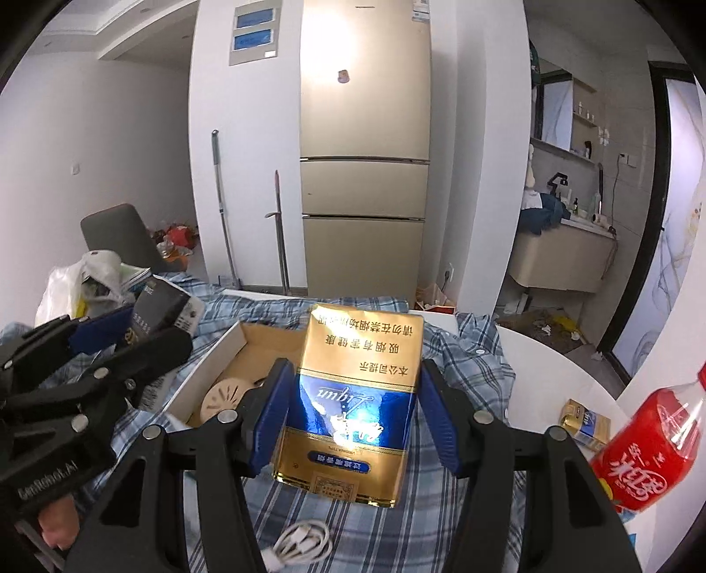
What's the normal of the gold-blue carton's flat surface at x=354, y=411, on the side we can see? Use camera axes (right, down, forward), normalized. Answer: (-0.15, -0.44, -0.88)
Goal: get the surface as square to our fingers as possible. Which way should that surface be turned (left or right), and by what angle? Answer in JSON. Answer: {"turn": "right", "degrees": 11}
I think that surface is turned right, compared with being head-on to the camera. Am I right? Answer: nope
